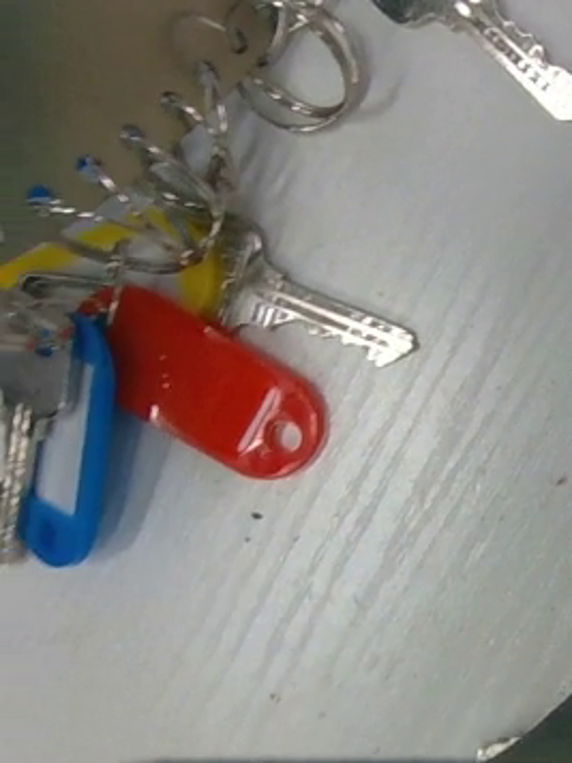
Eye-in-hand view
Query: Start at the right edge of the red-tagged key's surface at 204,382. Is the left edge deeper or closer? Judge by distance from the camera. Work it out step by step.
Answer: Normal (right, down, forward): [-0.37, -0.05, -0.93]
Result: Deeper.
